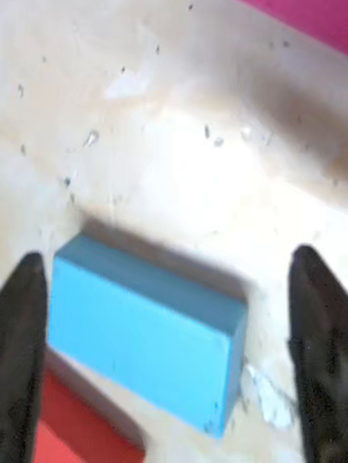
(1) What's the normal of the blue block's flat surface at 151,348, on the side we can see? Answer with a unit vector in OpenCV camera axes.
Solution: x=-0.42, y=0.40, z=-0.82
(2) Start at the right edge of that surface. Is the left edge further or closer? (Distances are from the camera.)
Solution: Further.
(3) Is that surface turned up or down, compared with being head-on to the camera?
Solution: Down.
